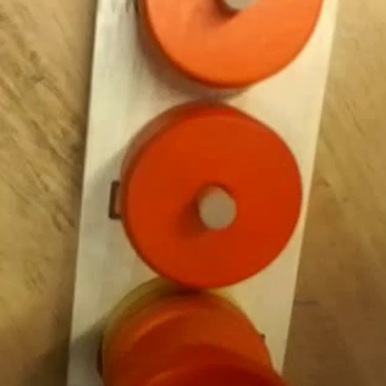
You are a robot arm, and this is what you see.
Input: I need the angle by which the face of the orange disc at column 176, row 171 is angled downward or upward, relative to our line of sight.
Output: down by 10 degrees
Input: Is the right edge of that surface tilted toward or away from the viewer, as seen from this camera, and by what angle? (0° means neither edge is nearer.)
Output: away by 3 degrees
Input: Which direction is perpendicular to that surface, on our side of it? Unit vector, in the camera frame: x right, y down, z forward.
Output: [0.07, 0.19, -0.98]
